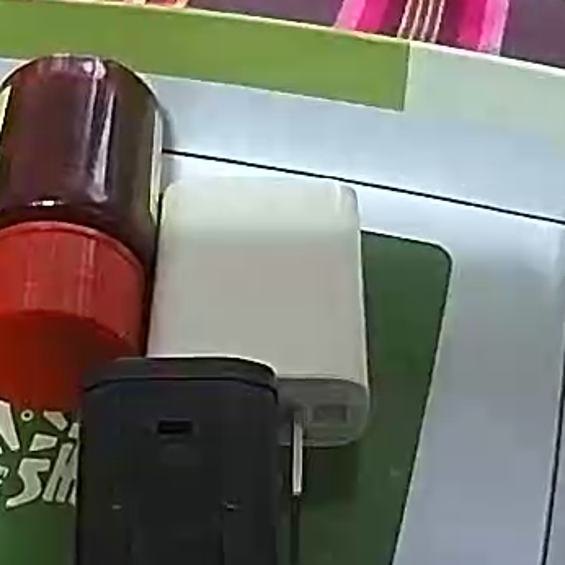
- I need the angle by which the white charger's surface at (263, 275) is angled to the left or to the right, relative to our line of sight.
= 1 degree to the right
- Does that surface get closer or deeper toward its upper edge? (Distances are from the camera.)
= deeper
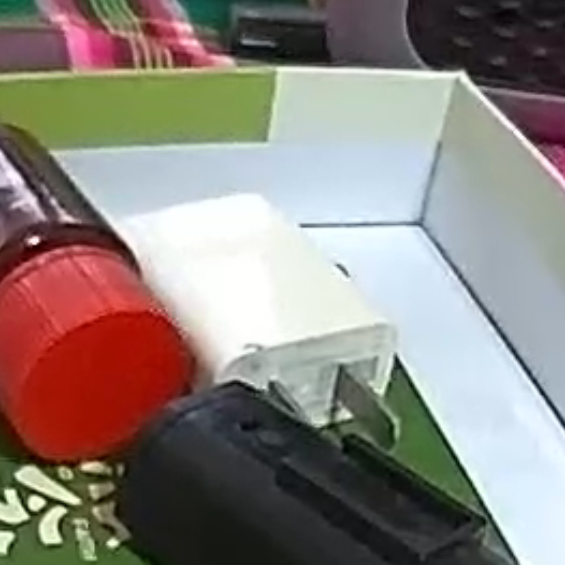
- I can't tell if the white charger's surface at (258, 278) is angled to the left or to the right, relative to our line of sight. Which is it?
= to the right
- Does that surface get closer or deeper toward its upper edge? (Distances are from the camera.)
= deeper
